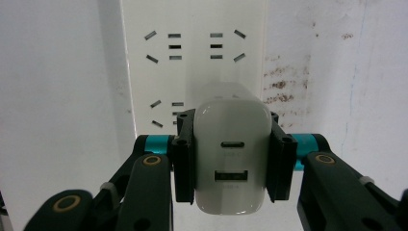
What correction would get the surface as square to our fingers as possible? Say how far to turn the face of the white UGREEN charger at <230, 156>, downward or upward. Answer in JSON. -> {"turn": "down", "degrees": 3}
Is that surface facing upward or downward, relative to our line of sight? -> Down.
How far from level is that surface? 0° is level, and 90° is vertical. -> 2 degrees.
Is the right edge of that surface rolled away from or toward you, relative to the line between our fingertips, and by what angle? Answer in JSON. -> {"direction": "none", "degrees": 0}
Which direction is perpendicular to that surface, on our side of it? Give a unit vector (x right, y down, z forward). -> (0.00, 0.25, -0.97)
